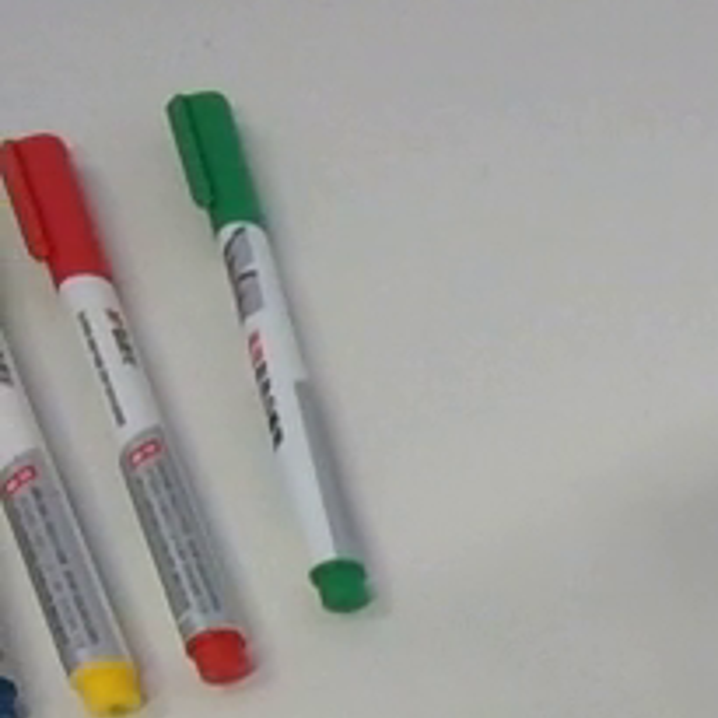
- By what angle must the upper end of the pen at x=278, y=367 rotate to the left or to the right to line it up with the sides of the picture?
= turn it 16° right
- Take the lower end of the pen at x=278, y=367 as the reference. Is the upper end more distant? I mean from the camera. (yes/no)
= yes
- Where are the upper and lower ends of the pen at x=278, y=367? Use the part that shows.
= x=196, y=93 and x=349, y=610
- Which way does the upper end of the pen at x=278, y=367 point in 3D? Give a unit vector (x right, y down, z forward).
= x=-0.17, y=-0.76, z=0.62
